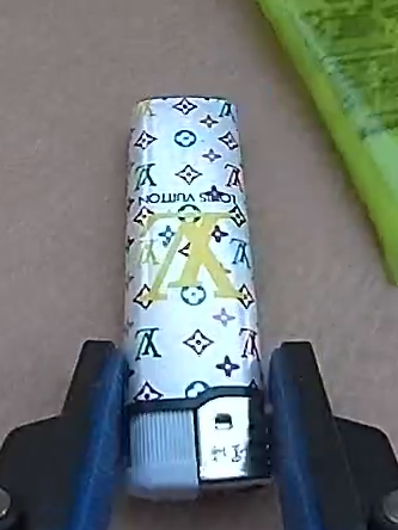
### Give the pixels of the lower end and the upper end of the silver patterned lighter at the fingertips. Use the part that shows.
(201, 497) and (177, 96)

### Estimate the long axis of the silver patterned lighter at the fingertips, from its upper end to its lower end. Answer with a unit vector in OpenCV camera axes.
x=0.06, y=0.84, z=-0.54

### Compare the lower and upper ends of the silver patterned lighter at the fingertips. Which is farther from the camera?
The upper end.

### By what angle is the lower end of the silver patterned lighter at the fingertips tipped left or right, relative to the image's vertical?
3 deg right.

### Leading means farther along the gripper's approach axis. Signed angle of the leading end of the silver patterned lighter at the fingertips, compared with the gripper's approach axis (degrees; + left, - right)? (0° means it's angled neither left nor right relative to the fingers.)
4

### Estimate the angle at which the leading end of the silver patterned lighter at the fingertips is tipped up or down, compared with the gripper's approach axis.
36 deg up.

